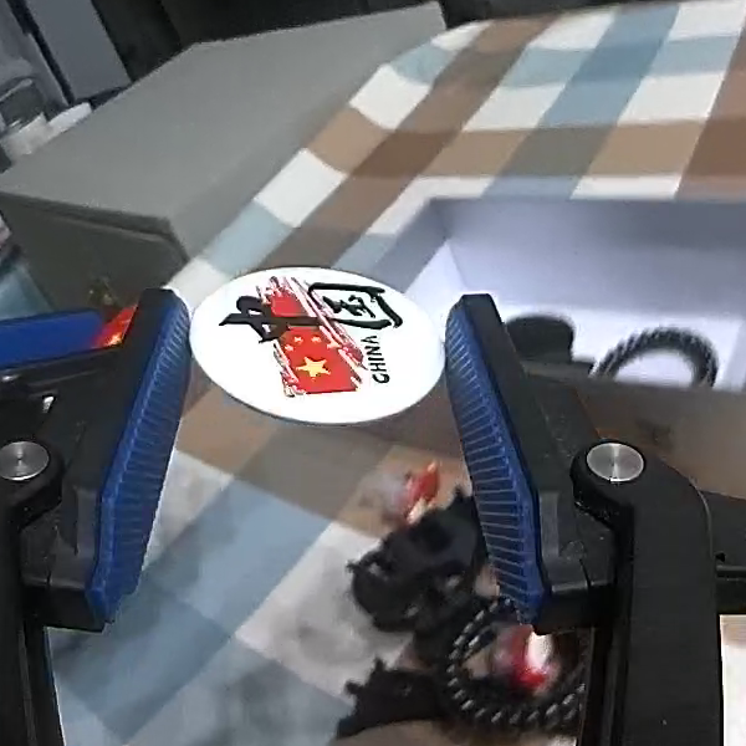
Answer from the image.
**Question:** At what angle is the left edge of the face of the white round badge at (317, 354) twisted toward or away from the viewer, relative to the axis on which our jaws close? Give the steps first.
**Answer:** Normal (right, down, forward): (0.15, -0.73, -0.67)
Line between the fingertips: (1.00, -0.01, 0.07)
Result: 7° toward.

